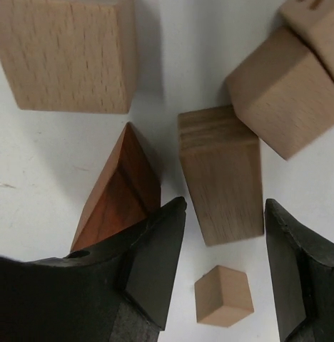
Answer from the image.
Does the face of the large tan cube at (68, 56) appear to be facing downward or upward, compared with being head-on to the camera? downward
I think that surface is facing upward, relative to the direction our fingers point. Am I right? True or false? true
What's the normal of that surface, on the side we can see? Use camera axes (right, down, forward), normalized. (0.02, 0.64, -0.77)
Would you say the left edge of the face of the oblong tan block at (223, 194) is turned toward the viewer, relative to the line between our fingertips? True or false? true
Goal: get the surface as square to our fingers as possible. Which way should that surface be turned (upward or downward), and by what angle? turn it downward by 10 degrees
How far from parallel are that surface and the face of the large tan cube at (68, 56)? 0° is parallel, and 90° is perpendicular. 4 degrees
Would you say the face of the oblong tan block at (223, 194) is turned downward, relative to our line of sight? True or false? true
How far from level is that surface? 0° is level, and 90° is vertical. 1 degree
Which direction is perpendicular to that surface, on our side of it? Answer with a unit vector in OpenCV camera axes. (-0.04, 0.64, -0.76)
